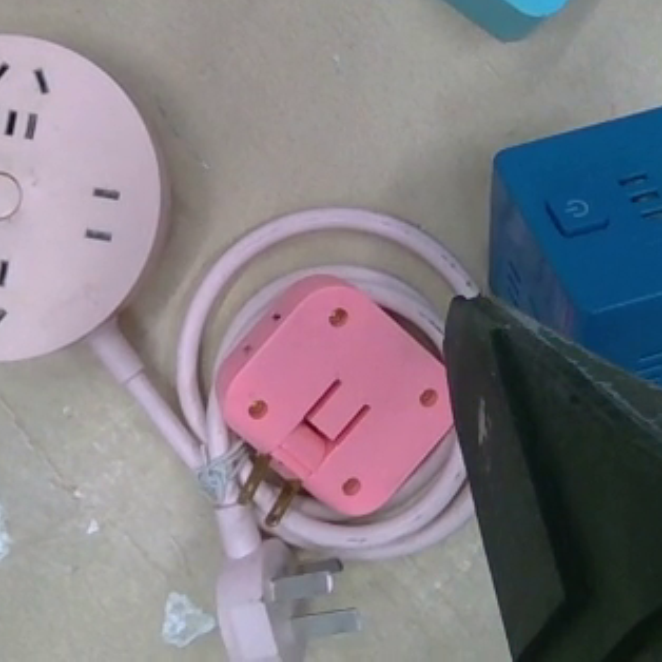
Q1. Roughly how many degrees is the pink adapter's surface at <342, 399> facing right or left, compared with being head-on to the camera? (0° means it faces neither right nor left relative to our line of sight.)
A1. Right by 17 degrees

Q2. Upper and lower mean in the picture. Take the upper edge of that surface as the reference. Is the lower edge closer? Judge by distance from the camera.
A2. No

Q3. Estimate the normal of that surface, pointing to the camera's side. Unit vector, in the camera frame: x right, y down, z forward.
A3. (0.27, 0.28, -0.92)

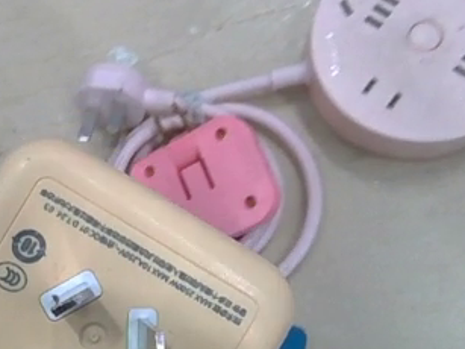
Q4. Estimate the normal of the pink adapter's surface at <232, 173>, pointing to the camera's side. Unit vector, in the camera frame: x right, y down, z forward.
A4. (-0.29, -0.13, -0.95)

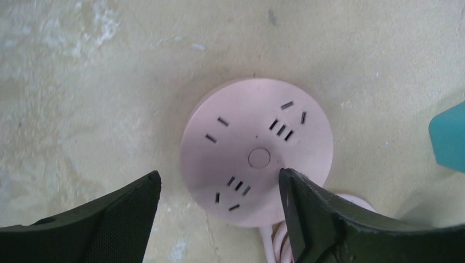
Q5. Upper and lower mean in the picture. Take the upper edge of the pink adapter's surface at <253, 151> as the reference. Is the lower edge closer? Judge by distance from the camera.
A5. No

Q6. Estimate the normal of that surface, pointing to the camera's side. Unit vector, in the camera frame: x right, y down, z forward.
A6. (0.12, 0.23, -0.97)

